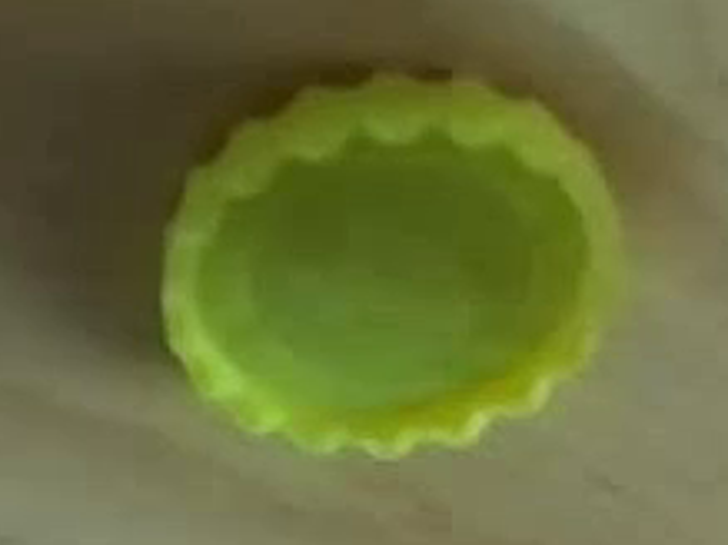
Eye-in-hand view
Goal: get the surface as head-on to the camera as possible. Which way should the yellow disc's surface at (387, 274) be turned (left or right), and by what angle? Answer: Turn it 9 degrees left
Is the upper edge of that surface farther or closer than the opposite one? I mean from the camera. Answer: Closer
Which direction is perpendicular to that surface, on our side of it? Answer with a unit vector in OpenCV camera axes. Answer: x=0.12, y=0.62, z=-0.78
